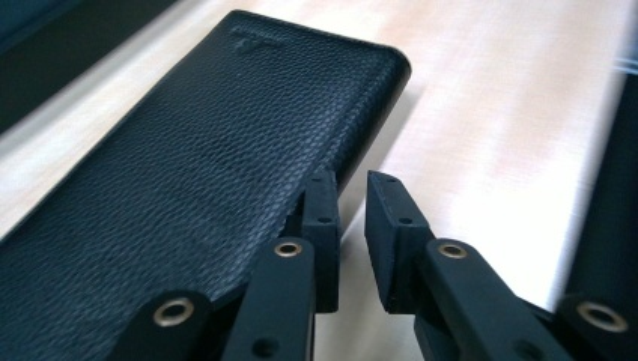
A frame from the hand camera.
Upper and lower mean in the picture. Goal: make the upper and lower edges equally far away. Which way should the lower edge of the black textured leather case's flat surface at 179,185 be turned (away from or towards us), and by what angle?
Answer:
turn it away from us by 30°
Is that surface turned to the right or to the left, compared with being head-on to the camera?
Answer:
to the left
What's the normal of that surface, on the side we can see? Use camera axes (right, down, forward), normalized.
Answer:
(-0.12, -0.46, -0.88)
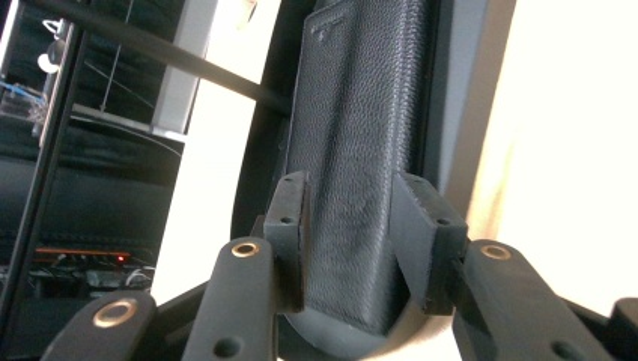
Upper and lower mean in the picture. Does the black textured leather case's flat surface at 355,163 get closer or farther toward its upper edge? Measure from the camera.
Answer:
farther
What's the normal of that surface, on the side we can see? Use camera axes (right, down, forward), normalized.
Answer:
(-0.71, -0.17, -0.69)
